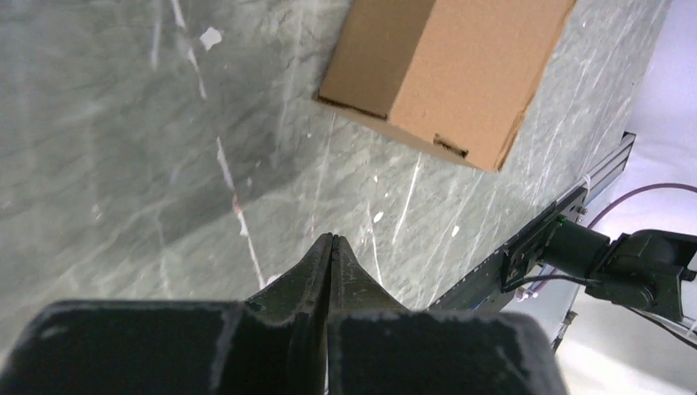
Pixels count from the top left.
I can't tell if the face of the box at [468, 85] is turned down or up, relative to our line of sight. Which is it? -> down
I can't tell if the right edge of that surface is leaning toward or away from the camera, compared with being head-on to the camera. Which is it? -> away
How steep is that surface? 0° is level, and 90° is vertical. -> 3 deg
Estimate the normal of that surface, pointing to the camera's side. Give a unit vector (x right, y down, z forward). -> [0.62, 0.33, -0.71]
